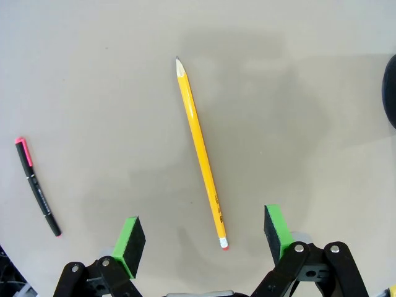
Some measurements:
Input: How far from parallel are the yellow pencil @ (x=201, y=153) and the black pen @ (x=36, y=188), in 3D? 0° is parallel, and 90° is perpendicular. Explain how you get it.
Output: Ends: upper (x=177, y=57); lower (x=225, y=249)
Axis, lower to upper (right, down, forward): (-0.24, -0.94, -0.25)
Other ends: upper (x=18, y=138); lower (x=59, y=236)
Other axis, lower to upper: (-0.21, -0.94, -0.26)
Result: 2°
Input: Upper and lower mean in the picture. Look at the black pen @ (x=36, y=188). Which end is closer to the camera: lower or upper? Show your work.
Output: Ends: upper (x=18, y=138); lower (x=59, y=236)
Axis, lower to upper (right, down, forward): (-0.21, -0.94, -0.26)
Result: the upper end
